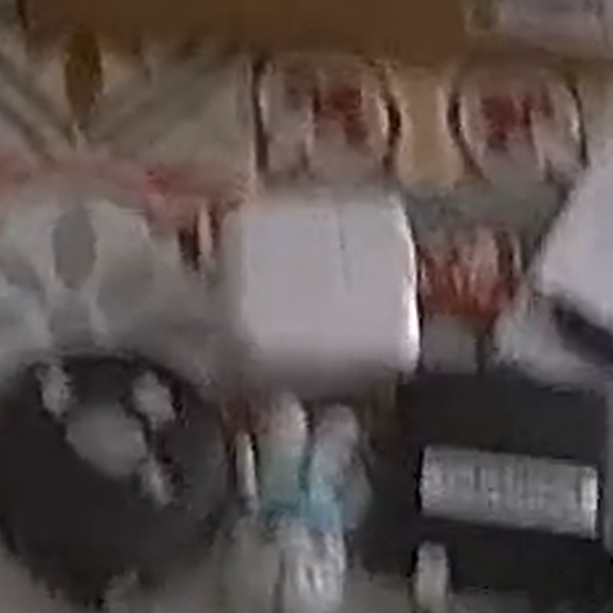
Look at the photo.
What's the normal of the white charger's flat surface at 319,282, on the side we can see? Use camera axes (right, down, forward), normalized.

[0.16, -0.52, -0.84]

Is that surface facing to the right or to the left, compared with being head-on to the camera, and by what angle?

To the right by 11°.

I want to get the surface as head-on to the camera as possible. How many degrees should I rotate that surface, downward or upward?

Turn it downward by 32°.

